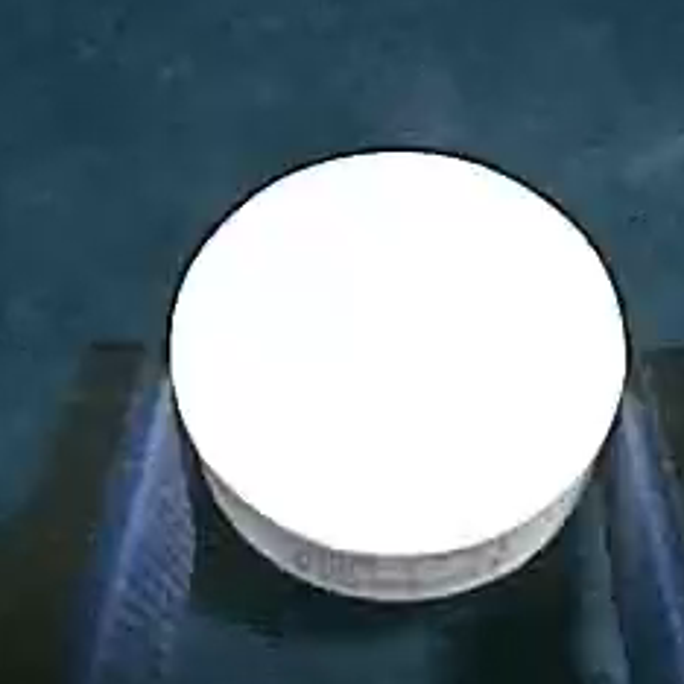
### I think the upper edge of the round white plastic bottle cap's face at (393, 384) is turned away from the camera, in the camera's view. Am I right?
yes

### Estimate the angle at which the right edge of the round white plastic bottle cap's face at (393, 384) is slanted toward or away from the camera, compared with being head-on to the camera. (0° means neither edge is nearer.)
3° away from the camera

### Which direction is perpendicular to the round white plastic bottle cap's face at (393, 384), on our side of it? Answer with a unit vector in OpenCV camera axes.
x=0.02, y=-0.36, z=-0.93

